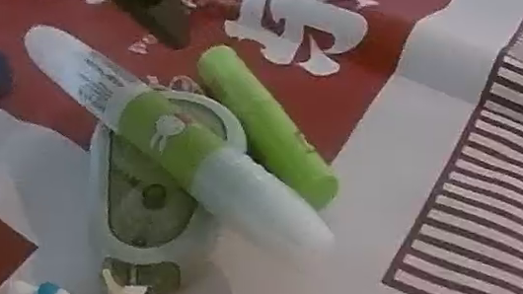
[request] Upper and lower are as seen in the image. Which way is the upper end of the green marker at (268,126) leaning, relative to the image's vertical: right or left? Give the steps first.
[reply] Ends: upper (209,49); lower (326,206)
Result: left
